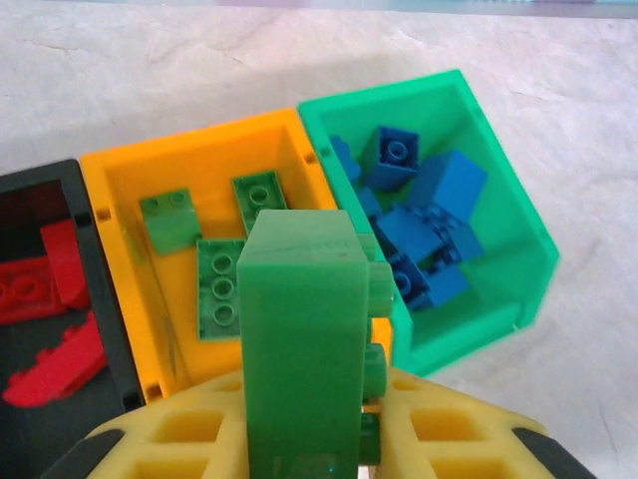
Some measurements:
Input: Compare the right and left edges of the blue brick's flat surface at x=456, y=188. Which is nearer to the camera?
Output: The left edge
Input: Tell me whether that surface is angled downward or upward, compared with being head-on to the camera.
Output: Upward
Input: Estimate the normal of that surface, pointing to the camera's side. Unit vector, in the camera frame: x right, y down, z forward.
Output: (0.32, -0.09, -0.94)
